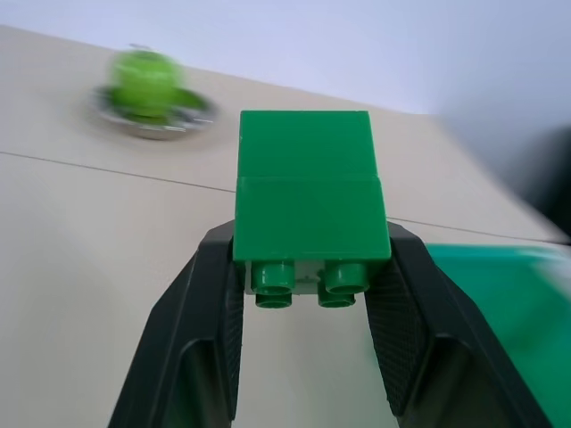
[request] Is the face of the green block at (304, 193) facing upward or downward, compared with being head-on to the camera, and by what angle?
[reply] Up by 26 degrees
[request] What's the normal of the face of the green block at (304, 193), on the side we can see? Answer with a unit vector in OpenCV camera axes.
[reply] (0.01, -0.38, -0.93)
